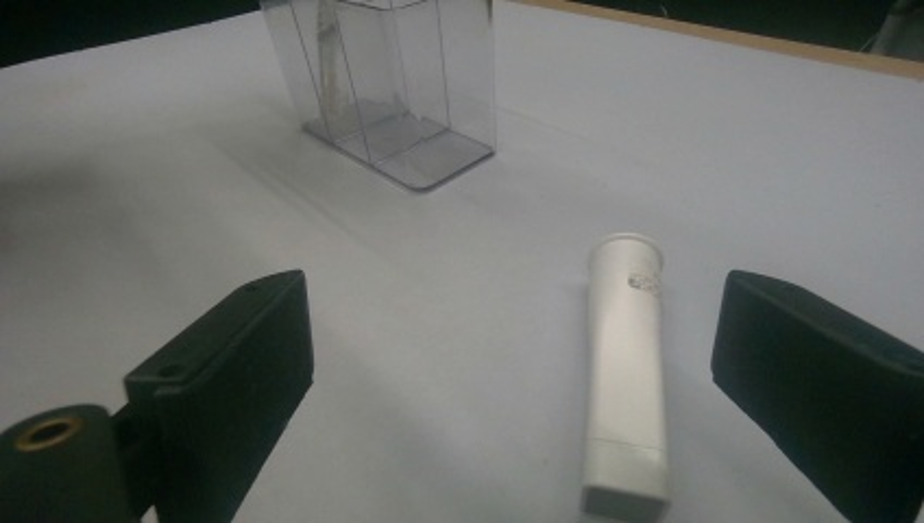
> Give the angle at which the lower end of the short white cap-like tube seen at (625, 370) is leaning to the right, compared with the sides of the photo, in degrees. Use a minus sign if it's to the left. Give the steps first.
Ends: lower (624, 521); upper (624, 234)
Result: 0
